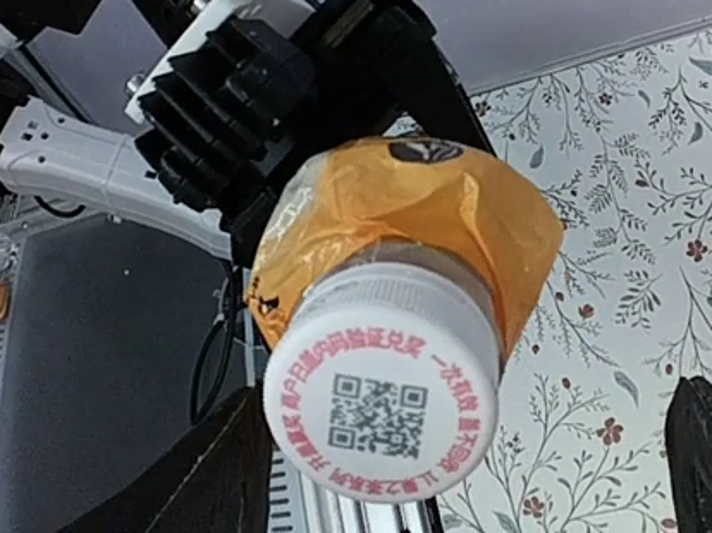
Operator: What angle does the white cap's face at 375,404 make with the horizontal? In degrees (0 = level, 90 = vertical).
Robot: 41 degrees
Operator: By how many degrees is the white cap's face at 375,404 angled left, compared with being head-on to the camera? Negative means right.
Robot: 8
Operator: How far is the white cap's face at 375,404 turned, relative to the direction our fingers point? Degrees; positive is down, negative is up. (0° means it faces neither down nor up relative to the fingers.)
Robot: -25
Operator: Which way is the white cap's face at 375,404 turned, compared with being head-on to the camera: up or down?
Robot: down
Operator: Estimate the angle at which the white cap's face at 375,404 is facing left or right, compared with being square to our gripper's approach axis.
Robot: right by 1 degree
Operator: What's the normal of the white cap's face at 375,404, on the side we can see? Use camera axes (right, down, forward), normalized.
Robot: (-0.17, 0.25, -0.95)
